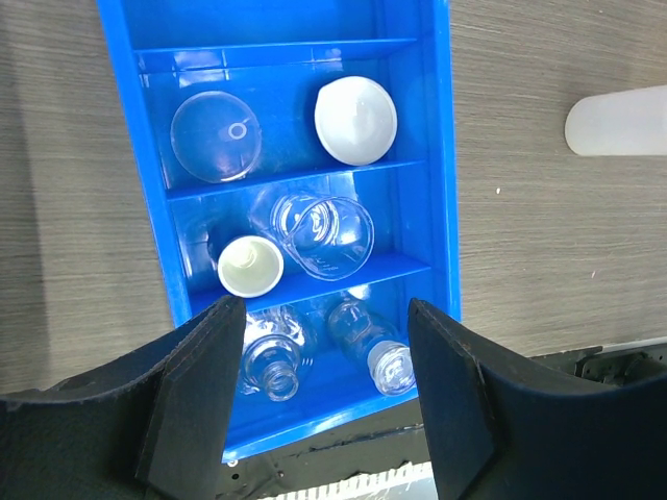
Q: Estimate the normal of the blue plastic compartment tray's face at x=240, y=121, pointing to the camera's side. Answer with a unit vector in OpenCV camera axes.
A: x=0.34, y=0.20, z=-0.92
